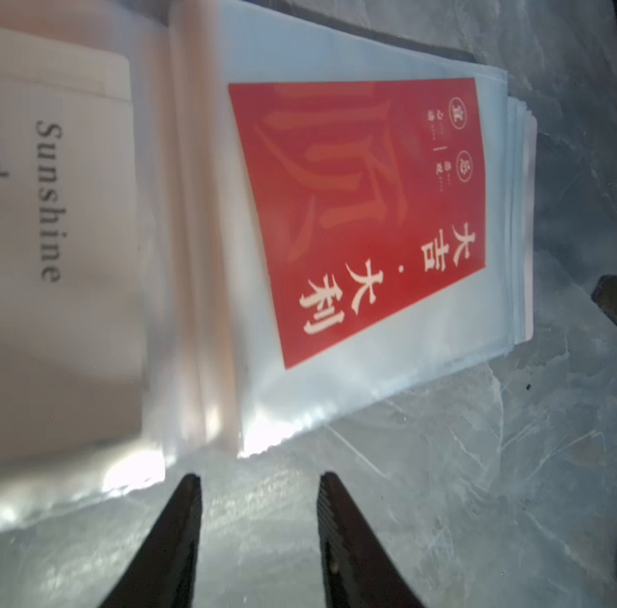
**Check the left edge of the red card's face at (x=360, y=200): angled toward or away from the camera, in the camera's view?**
Toward

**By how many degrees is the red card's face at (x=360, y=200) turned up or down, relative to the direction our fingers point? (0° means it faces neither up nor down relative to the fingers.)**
22° up

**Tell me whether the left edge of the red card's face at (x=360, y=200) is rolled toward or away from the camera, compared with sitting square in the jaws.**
Toward

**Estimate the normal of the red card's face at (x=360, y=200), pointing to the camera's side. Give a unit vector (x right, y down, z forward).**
(0.62, 0.08, -0.78)

